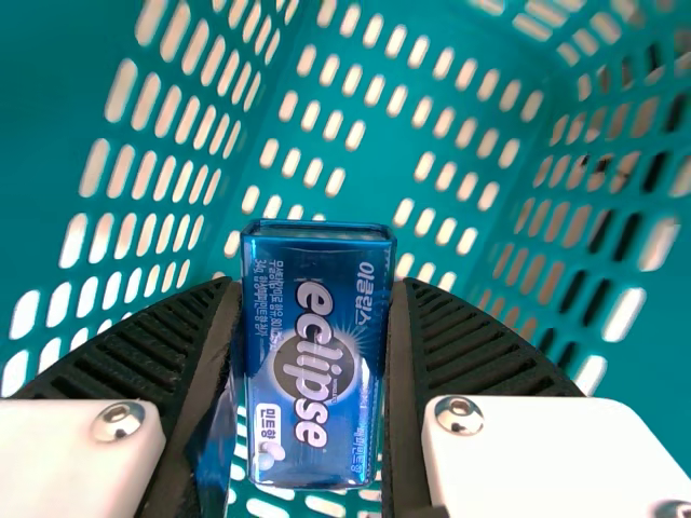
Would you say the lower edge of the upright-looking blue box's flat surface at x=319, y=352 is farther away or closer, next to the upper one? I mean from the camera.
Farther away.
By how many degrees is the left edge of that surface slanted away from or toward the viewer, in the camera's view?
4 degrees away.
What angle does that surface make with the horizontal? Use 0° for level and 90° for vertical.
4 degrees.
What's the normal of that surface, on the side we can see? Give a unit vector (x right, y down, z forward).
x=0.00, y=0.23, z=-0.97
